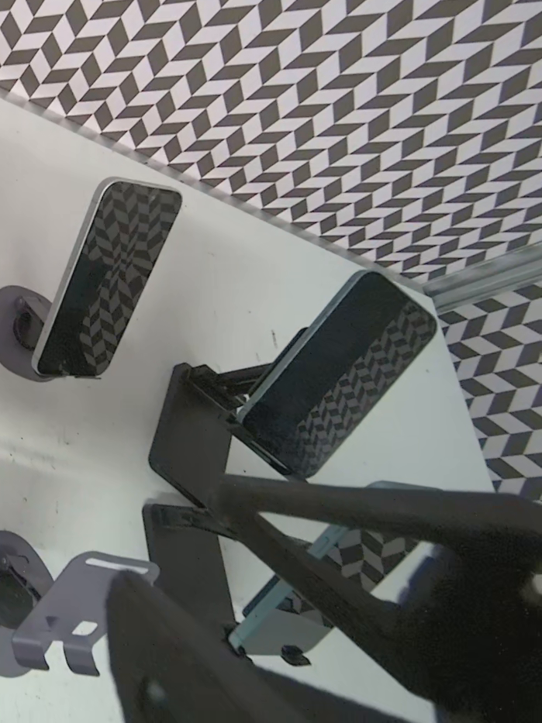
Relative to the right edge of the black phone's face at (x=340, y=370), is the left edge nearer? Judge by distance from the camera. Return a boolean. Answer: true
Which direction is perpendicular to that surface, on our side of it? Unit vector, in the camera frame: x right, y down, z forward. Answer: (0.53, 0.18, -0.83)
